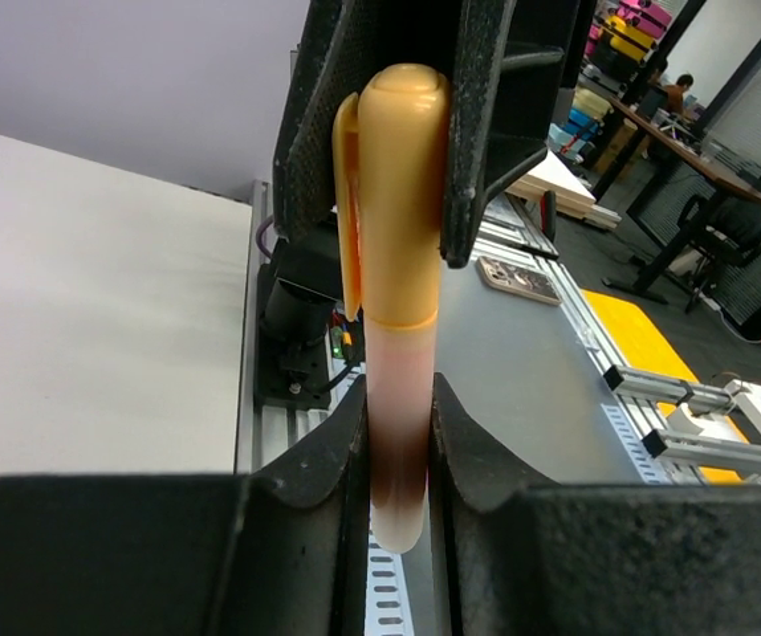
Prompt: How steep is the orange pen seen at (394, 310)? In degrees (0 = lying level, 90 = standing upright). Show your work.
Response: Ends: upper (387, 64); lower (401, 551)
Axis, lower to upper (right, down, forward): (-0.04, -0.81, -0.59)
Up: (0.39, -0.71, -0.59)
Result: 65 deg.

